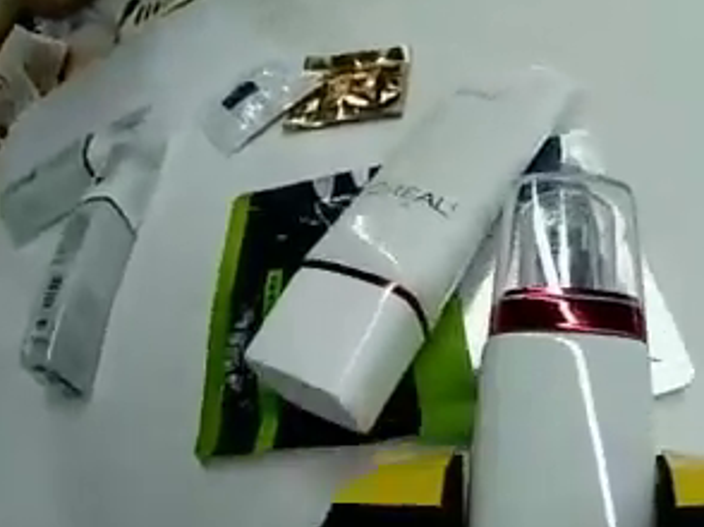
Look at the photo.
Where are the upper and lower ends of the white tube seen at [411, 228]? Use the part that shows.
[541, 58] and [296, 406]
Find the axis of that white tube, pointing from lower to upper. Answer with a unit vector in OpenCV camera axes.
(0.52, -0.68, 0.52)
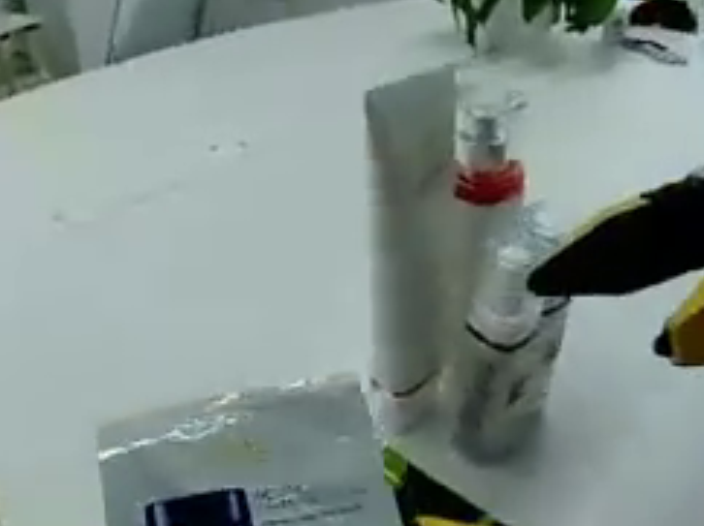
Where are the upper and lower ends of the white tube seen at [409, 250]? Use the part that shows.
[404, 68] and [404, 432]
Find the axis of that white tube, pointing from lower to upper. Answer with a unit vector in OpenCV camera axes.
(-0.05, -0.86, -0.51)
